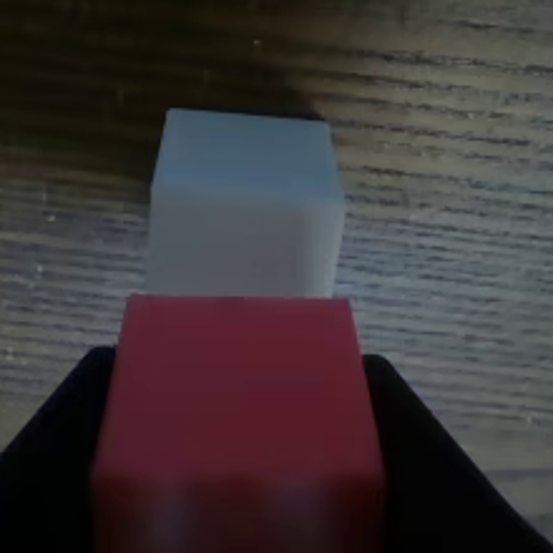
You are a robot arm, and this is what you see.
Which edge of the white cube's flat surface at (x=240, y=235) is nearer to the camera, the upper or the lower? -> the upper edge
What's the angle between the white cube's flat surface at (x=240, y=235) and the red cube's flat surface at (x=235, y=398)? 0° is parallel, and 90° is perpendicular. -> 83°
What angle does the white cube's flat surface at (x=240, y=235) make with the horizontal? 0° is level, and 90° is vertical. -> 5°
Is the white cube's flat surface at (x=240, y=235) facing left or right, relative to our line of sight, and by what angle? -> 1° right
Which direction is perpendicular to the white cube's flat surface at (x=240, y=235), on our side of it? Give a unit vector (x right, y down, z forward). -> [0.05, 0.49, -0.87]
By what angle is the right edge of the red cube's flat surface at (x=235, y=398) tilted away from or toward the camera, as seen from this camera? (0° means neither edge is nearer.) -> 3° away from the camera
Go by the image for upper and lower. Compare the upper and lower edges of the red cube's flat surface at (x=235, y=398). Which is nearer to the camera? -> the lower edge
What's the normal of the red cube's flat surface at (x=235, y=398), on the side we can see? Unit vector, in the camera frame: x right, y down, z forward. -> [0.06, -0.80, -0.60]
